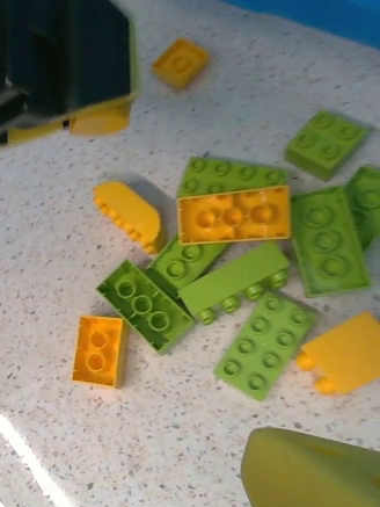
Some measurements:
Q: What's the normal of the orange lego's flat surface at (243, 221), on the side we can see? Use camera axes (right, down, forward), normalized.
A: (-0.23, -0.07, -0.97)
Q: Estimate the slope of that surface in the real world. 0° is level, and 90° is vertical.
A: 16 deg
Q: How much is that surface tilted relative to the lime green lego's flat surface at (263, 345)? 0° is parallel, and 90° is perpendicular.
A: 15 deg
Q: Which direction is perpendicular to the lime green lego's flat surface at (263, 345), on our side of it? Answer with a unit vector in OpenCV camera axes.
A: (-0.10, -0.29, -0.95)
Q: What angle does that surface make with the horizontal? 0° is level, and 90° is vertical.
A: 1 deg
